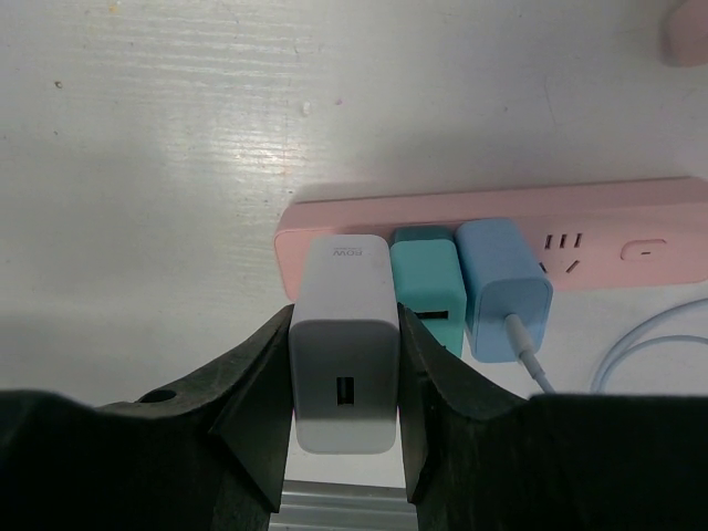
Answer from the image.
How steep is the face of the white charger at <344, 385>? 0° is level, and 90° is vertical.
8 degrees
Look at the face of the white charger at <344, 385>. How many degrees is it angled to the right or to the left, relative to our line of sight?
1 degree to the right
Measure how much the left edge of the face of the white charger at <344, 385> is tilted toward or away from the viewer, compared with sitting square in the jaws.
3 degrees toward the viewer
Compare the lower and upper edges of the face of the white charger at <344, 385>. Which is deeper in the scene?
The lower edge
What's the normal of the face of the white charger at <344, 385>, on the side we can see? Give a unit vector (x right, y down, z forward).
x=0.02, y=0.41, z=-0.91
